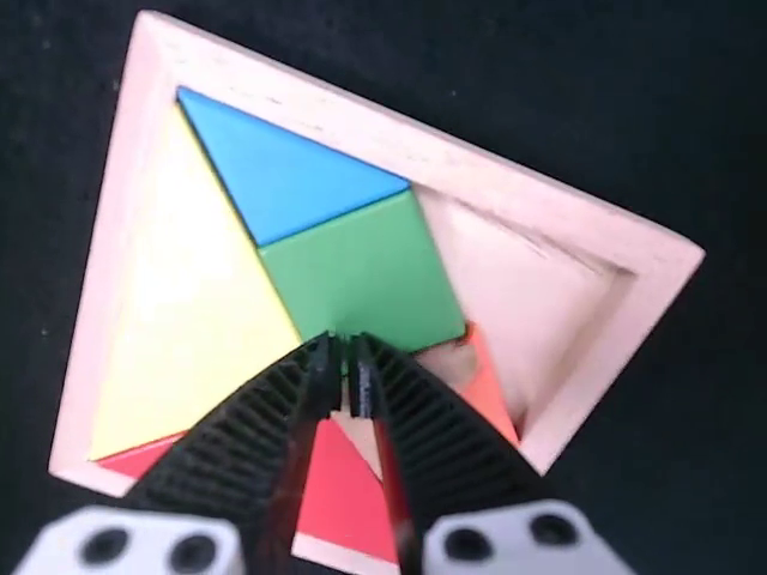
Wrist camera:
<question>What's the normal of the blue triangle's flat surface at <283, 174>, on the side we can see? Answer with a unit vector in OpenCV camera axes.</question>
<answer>[-0.02, 0.38, -0.93]</answer>
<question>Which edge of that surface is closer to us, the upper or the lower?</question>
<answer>The upper edge.</answer>
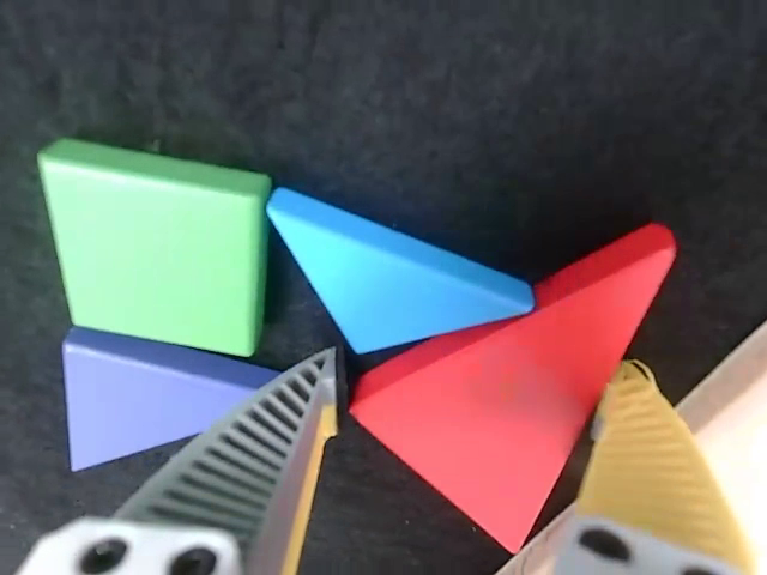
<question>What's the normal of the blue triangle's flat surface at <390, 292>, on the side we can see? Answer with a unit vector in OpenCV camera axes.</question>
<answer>[-0.08, 0.65, -0.75]</answer>
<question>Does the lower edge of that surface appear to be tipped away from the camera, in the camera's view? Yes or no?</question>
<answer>Yes.</answer>
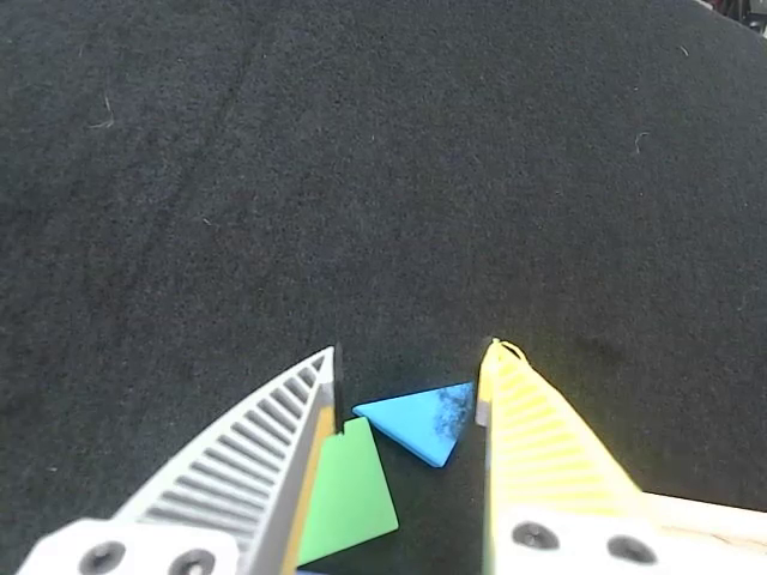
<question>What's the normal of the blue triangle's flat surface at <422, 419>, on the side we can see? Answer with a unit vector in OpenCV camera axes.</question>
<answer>[0.25, -0.37, -0.90]</answer>
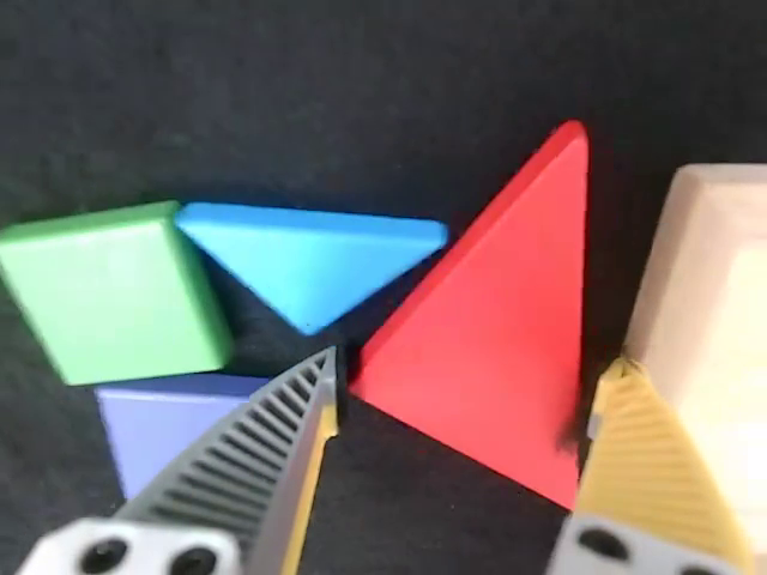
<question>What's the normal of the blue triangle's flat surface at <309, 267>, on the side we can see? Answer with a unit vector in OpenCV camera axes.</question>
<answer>[0.03, 0.54, -0.84]</answer>
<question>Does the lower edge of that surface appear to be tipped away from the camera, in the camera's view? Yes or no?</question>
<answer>Yes.</answer>
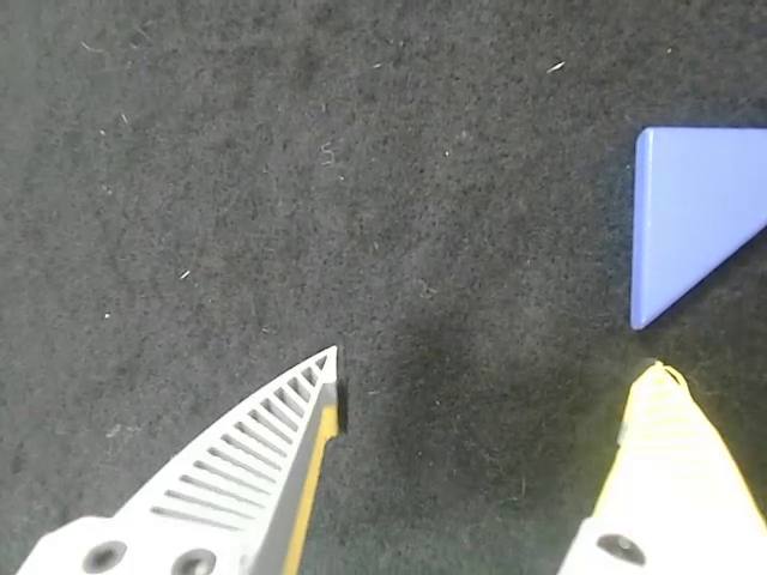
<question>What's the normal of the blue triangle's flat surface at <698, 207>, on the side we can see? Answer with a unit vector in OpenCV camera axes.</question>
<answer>[-0.12, -0.11, -0.99]</answer>
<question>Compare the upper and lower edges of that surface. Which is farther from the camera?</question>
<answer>The upper edge.</answer>
